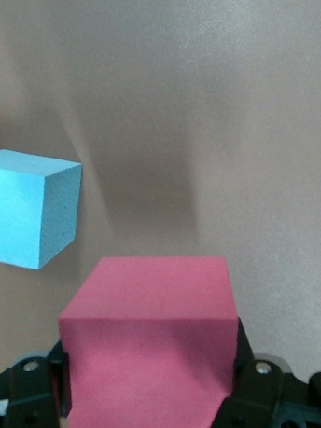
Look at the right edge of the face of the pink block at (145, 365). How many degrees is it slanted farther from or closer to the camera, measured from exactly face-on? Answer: closer by 9°
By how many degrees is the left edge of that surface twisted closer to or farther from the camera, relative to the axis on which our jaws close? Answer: farther by 2°
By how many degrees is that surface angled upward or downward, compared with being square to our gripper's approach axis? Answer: down by 5°
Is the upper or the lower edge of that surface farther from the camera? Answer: lower
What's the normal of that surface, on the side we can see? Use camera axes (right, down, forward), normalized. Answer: x=-0.09, y=0.19, z=-0.98
